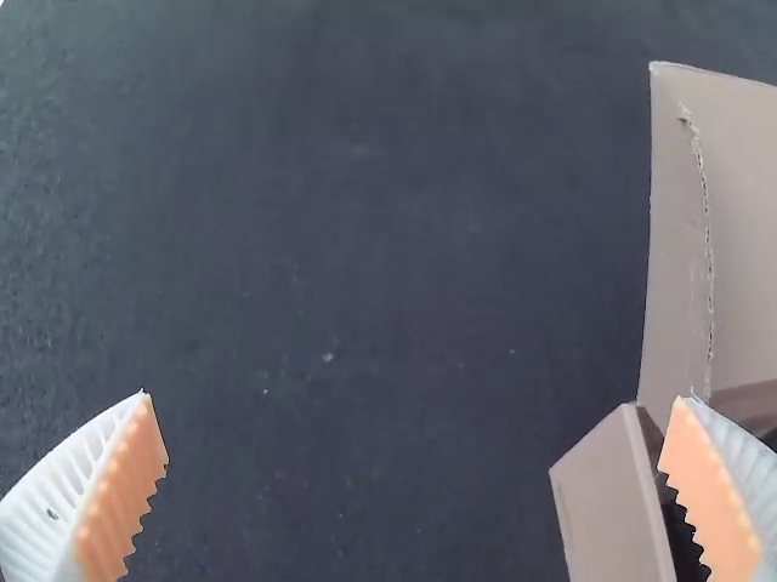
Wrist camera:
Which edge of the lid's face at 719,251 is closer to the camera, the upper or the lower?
the upper edge
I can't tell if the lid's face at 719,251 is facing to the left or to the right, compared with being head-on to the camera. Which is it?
to the right
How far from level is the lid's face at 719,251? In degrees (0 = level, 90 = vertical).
41 degrees
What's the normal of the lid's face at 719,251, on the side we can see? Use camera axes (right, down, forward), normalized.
(0.20, 0.17, -0.96)
